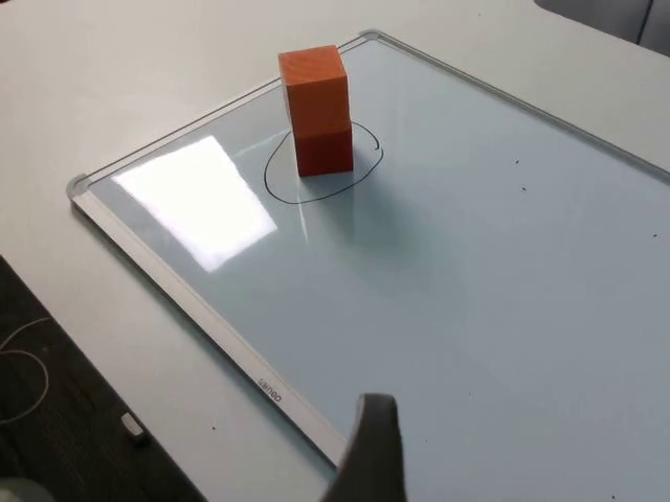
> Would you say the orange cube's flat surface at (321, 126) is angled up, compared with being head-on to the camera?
no
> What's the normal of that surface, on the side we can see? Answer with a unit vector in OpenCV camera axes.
(0.17, 0.76, -0.62)
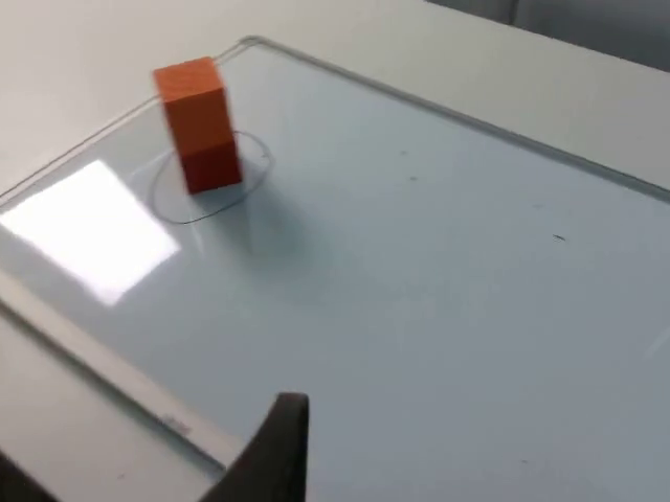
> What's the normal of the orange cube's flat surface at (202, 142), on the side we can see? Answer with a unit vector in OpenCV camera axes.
(0.35, 0.73, -0.59)
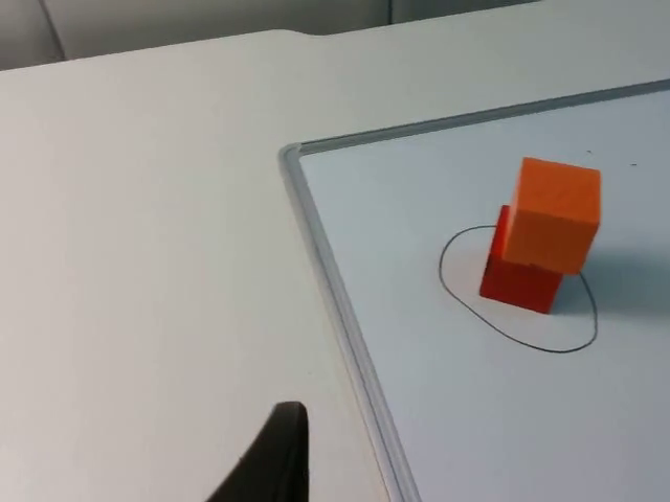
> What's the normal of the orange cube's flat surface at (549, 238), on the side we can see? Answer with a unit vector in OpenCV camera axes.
(-0.30, 0.72, -0.63)
